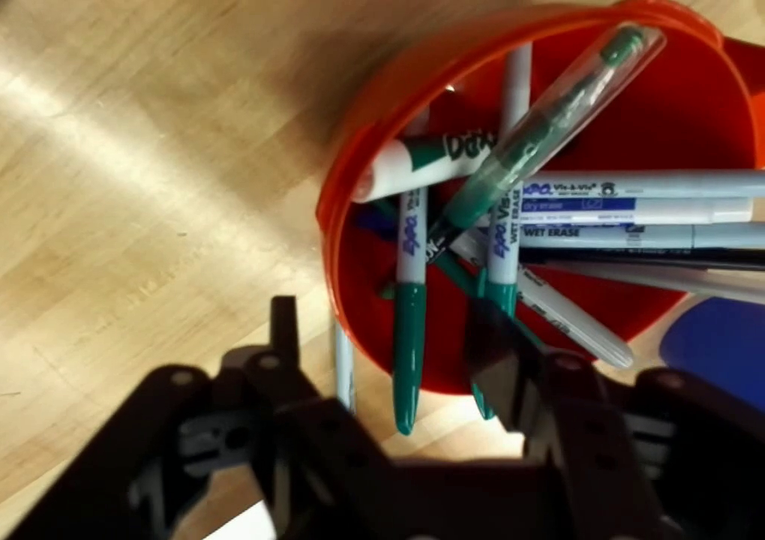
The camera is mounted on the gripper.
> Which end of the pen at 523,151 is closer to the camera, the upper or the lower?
Upper
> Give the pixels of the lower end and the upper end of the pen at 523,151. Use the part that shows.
421,253 and 650,23
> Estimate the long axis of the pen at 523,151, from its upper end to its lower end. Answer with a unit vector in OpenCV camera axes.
(-0.51, 0.55, 0.66)
